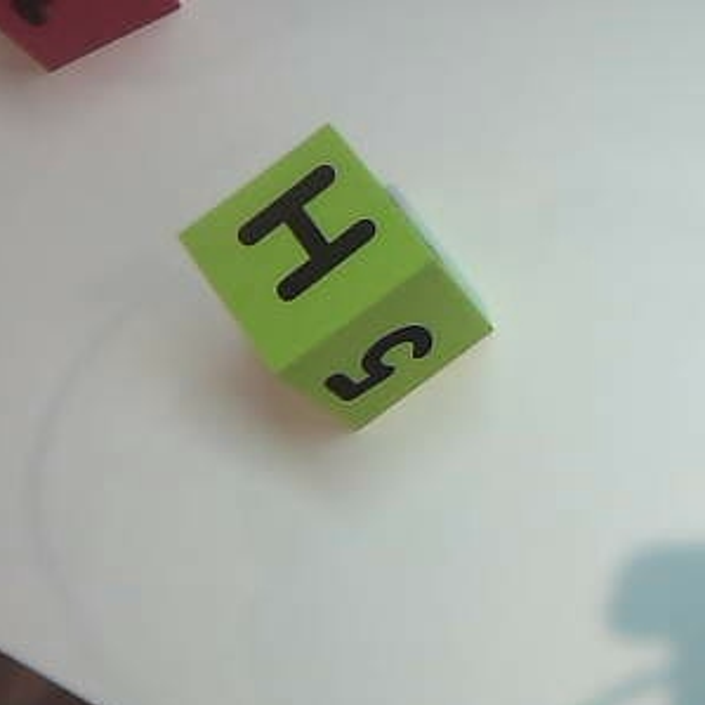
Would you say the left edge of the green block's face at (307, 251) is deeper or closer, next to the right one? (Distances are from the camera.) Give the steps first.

Normal (right, down, forward): [-0.40, -0.34, -0.85]
Result: deeper

